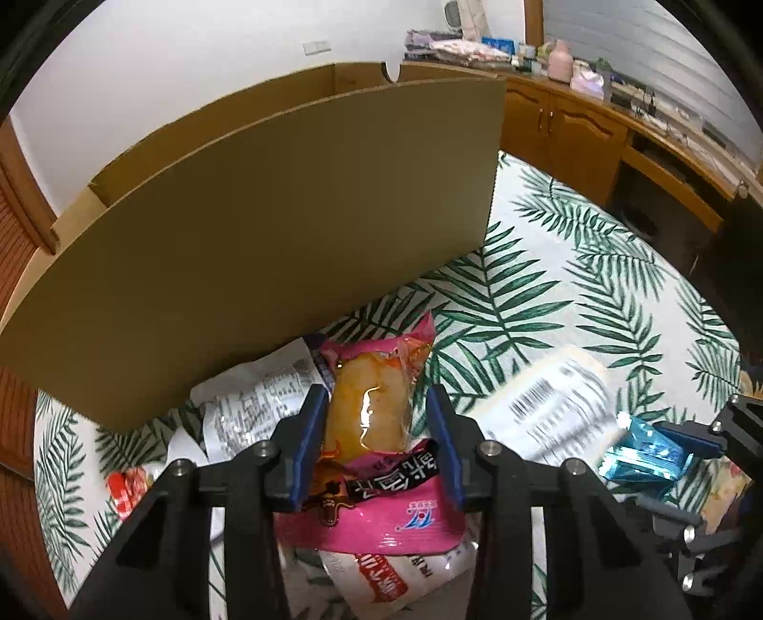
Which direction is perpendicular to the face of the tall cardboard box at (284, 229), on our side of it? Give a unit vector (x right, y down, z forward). x=0.51, y=0.69, z=-0.52
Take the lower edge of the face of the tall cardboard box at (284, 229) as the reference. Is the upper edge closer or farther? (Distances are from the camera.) Closer
